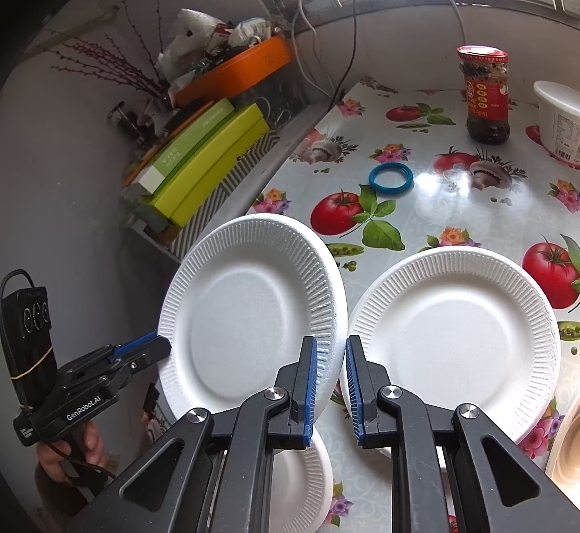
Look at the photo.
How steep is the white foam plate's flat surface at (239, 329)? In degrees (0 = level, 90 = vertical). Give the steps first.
Normal (right, down, forward): [-0.48, -0.39, -0.78]
Up: [-0.49, -0.50, -0.71]
Result: 7°
